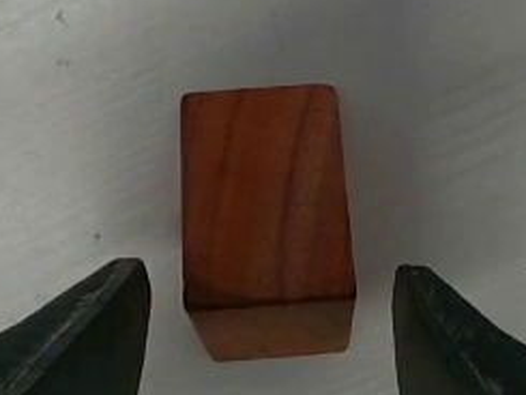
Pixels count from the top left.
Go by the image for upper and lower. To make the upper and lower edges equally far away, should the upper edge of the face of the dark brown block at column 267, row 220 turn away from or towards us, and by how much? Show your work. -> Normal (right, down, forward): (-0.04, -0.19, -0.98)
Result: Turn it 9° towards us.
